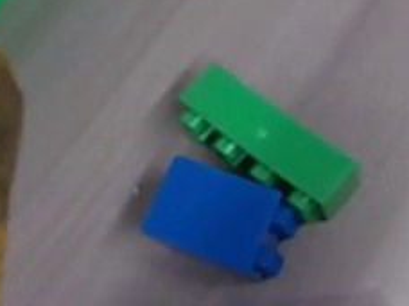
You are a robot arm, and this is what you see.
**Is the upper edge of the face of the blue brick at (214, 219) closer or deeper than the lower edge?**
deeper

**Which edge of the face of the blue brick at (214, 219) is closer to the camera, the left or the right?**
right

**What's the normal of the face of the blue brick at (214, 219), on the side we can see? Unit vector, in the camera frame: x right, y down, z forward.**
[-0.20, -0.26, -0.94]

